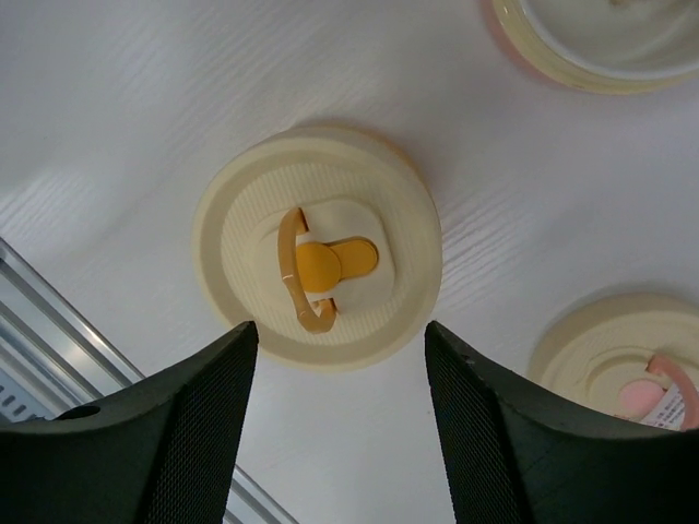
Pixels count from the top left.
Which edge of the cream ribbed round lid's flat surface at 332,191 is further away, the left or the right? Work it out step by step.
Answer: Normal (right, down, forward): x=-0.17, y=0.37, z=-0.91
Result: left
